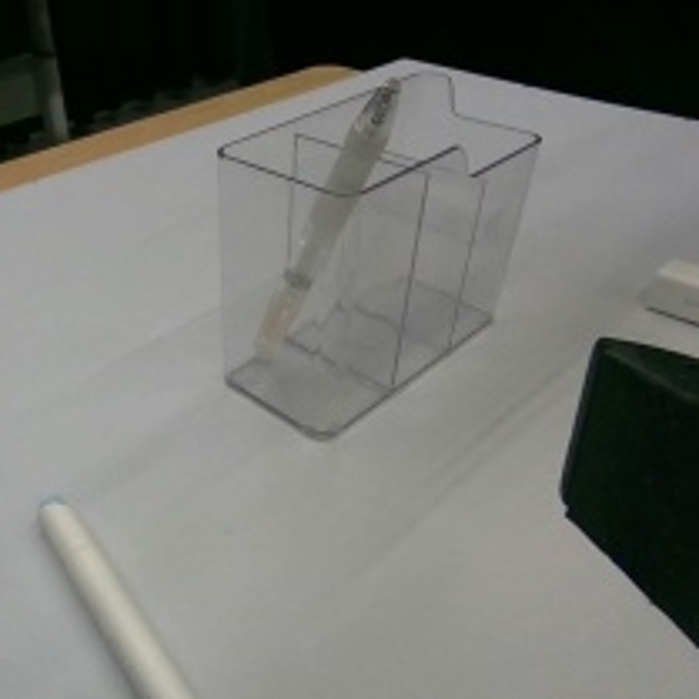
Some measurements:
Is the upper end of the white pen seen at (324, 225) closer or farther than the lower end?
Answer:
Closer.
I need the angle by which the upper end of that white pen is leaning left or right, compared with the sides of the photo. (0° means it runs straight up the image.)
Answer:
Right by 26°.
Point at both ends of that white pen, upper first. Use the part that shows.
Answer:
(395, 79) and (261, 355)
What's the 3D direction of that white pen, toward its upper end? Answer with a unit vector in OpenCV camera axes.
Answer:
x=0.38, y=-0.61, z=-0.69
